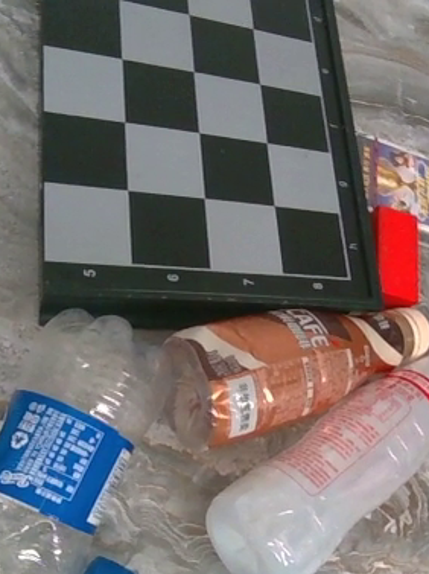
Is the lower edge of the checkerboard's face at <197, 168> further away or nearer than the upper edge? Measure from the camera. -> Nearer.
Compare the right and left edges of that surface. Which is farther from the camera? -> Right.
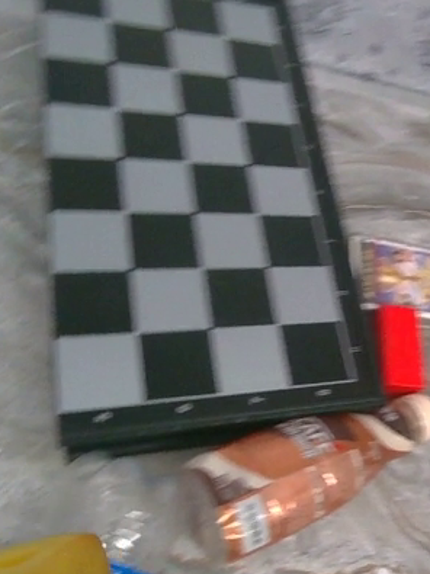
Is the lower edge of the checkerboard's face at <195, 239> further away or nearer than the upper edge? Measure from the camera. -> Nearer.
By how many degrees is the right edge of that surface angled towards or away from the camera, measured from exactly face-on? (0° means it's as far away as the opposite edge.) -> 7° away.
